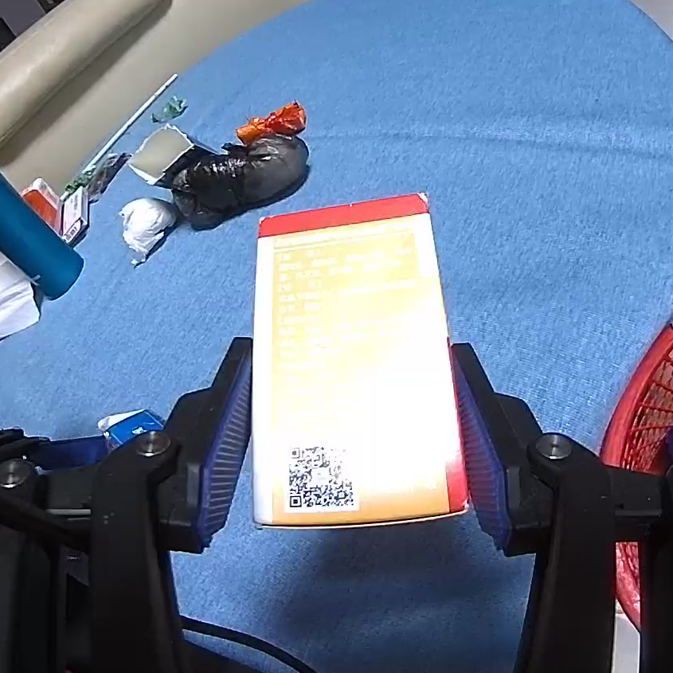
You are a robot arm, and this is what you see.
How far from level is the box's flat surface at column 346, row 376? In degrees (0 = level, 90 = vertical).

22 deg.

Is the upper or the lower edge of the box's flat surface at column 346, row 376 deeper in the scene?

Upper.

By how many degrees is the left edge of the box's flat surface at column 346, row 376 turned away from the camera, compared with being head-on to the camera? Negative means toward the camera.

8

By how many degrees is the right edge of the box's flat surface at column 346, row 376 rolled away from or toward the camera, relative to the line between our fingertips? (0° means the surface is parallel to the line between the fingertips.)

Toward by 8 deg.

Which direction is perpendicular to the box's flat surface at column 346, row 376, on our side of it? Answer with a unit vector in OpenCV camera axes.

x=-0.15, y=-0.31, z=-0.94

